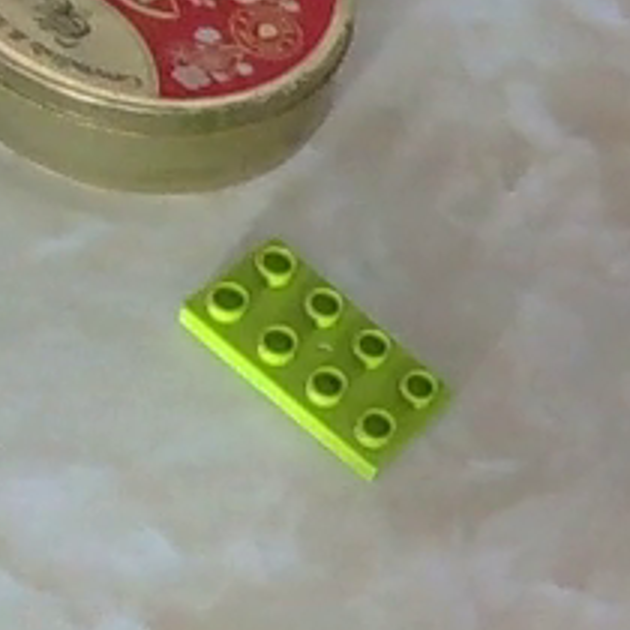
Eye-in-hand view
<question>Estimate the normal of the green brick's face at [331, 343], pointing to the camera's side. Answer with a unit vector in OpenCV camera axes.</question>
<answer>x=0.13, y=-0.40, z=-0.91</answer>
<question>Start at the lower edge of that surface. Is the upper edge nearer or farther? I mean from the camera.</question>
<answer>Farther</answer>
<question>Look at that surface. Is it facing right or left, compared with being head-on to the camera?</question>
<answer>Right</answer>
